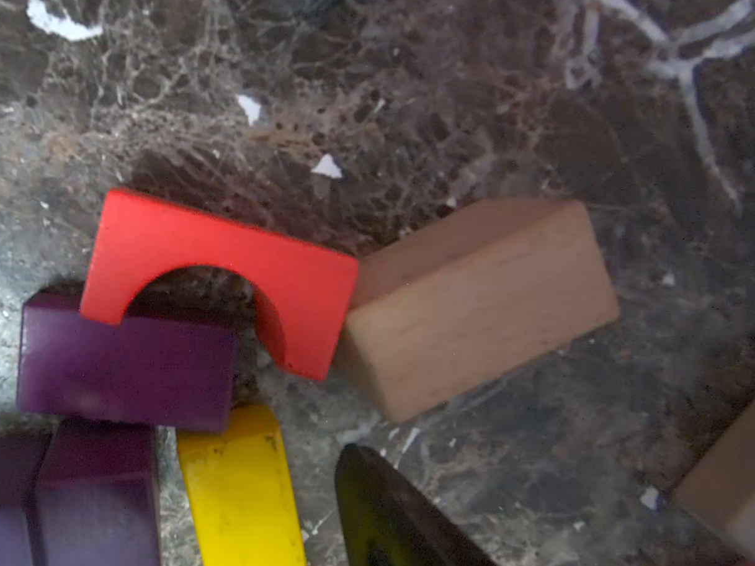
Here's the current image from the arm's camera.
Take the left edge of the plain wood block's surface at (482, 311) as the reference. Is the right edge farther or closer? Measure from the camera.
farther
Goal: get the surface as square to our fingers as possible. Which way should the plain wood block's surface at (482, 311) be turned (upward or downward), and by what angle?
turn it down by 20°
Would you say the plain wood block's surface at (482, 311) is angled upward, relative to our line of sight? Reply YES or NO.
NO
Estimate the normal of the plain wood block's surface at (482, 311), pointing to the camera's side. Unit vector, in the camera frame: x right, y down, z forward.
(0.47, 0.21, -0.86)
